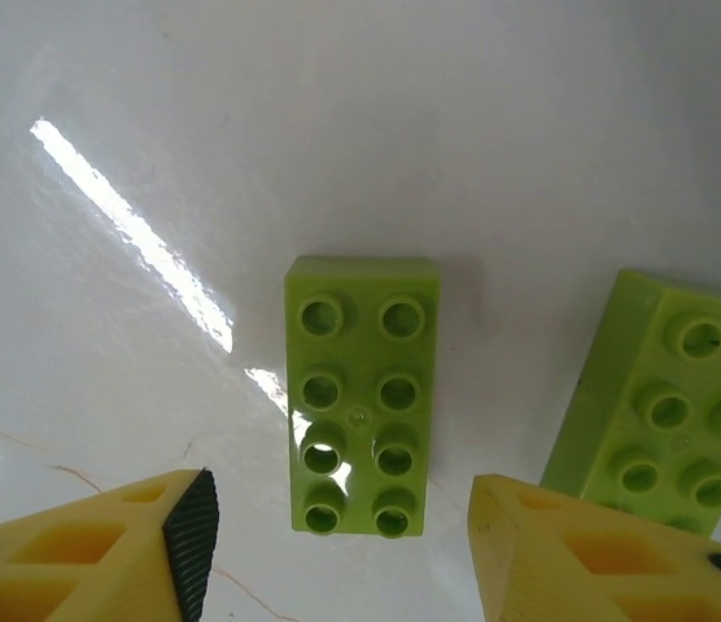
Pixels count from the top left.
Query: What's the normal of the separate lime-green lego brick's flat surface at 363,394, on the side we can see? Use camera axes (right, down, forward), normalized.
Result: [-0.04, 0.32, -0.95]
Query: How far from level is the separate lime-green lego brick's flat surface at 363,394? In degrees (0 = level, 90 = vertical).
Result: 2°
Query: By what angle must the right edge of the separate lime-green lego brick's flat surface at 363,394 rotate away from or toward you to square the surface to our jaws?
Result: turn it 5° away from me
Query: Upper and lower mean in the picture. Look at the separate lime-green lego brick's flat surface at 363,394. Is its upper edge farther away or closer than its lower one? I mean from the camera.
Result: closer
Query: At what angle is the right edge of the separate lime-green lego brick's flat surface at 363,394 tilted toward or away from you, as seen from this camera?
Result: 2° toward
